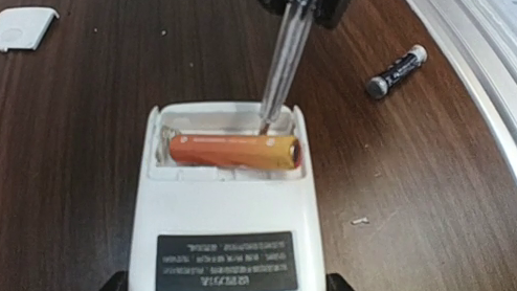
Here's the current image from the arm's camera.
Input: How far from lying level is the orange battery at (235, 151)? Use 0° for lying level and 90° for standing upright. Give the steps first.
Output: Ends: right (301, 155); left (169, 147)
Axis, left to right (right, down, forward): x=1.00, y=0.06, z=0.05
Up: x=0.04, y=-0.51, z=-0.86
Result: 2°
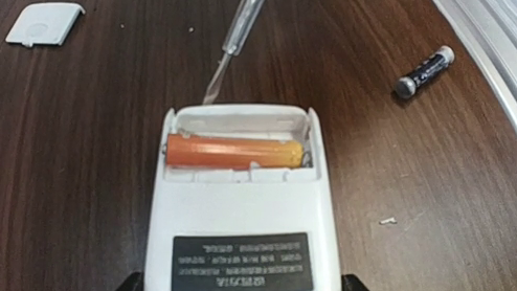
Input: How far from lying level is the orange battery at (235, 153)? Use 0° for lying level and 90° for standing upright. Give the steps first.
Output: Ends: right (303, 155); left (166, 150)
Axis, left to right (right, down, forward): x=0.98, y=0.03, z=0.20
Up: x=-0.01, y=-0.50, z=-0.86
Result: 11°
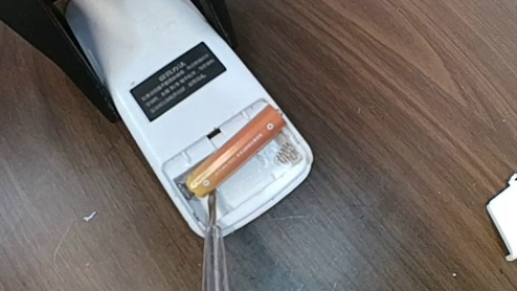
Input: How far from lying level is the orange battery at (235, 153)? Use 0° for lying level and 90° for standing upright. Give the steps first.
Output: Ends: right (280, 113); left (190, 191)
Axis, left to right (right, down, forward): x=0.74, y=-0.66, z=0.14
Up: x=0.07, y=-0.34, z=-0.94
Result: 8°
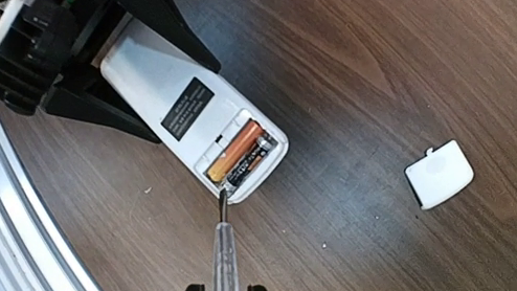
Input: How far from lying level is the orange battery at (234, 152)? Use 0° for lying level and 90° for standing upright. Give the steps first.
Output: Ends: lower (211, 180); upper (258, 124)
Axis, upper to lower (right, down, forward): x=-0.63, y=0.74, z=0.22
Up: x=-0.07, y=-0.18, z=-0.98
Result: 18°
